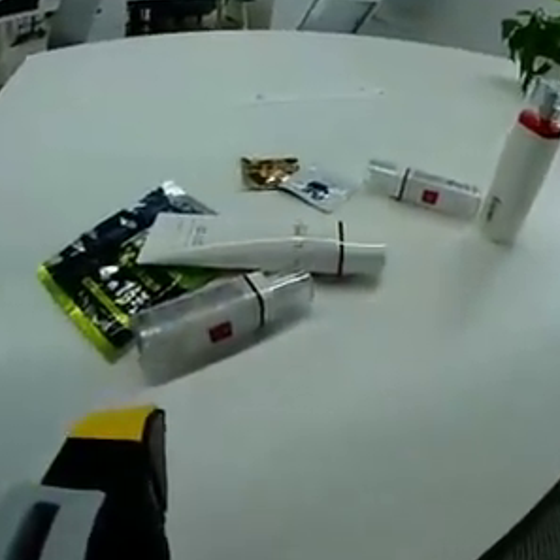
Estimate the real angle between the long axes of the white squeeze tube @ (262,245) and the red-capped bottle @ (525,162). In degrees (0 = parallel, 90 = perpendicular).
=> 85 deg
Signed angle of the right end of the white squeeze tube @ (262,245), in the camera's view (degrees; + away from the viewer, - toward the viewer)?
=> -9
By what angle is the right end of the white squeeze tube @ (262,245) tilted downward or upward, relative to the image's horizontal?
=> down by 4 deg
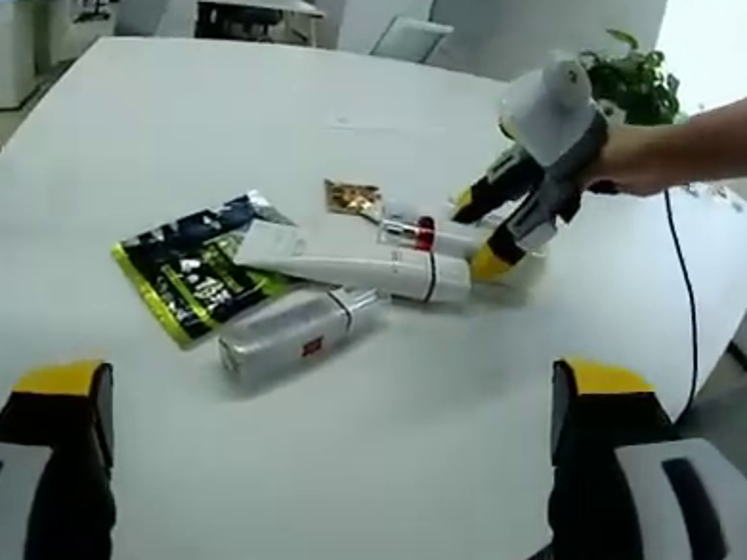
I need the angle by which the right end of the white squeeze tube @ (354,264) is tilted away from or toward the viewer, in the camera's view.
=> 0 deg
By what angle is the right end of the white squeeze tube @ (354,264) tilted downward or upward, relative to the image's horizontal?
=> down by 10 deg
